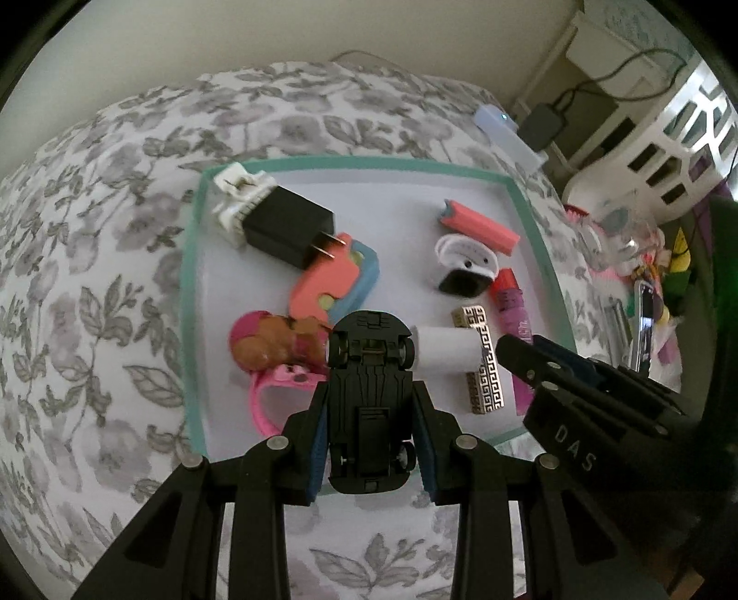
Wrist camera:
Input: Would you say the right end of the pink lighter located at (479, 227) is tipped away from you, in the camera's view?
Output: yes
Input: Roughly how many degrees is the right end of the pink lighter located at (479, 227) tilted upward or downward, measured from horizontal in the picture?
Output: 28° down
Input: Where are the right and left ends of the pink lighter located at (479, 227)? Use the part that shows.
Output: (515, 247) and (442, 208)
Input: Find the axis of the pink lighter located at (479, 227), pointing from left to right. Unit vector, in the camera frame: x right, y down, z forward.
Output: (0.93, 0.35, 0.11)
